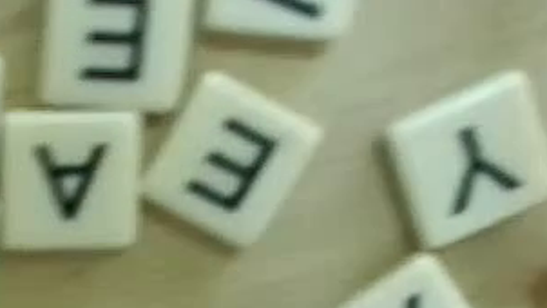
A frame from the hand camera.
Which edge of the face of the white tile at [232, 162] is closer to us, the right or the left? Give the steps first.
Normal (right, down, forward): (0.26, 0.20, -0.95)
Result: left
